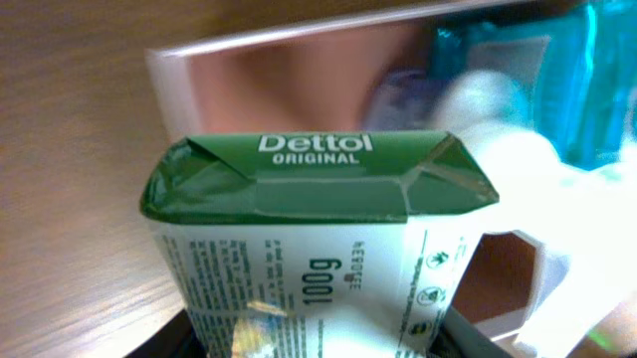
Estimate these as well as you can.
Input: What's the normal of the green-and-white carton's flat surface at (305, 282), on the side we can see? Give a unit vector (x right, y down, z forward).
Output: x=0.01, y=0.56, z=-0.83
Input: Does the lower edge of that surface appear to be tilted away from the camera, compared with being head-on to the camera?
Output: Yep
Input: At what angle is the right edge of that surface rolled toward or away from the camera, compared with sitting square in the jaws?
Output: Away by 1 deg
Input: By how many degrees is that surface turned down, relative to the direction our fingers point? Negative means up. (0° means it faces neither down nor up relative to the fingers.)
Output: 8
